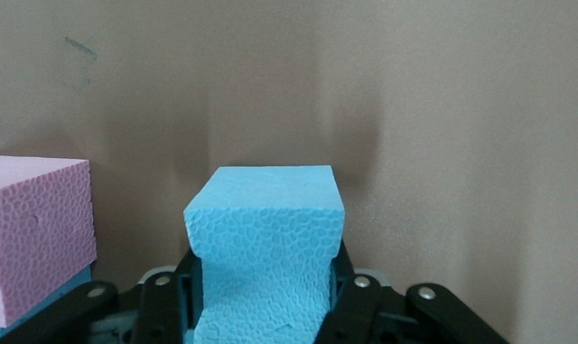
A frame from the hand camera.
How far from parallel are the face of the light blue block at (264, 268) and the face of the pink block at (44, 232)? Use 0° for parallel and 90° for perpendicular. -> 83°
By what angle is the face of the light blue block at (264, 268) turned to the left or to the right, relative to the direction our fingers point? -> To the left by 1°
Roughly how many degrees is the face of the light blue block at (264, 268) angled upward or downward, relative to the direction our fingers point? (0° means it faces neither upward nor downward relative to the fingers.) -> Downward by 6°
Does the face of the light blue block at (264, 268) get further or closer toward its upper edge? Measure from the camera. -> Closer
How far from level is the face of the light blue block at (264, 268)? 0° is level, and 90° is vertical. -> 5°
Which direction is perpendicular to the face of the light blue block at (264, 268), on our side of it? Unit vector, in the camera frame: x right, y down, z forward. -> (-0.02, 0.30, -0.95)
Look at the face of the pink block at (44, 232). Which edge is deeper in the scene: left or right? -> The right edge
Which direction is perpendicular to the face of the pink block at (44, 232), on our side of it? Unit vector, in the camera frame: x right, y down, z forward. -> (0.99, 0.06, -0.13)
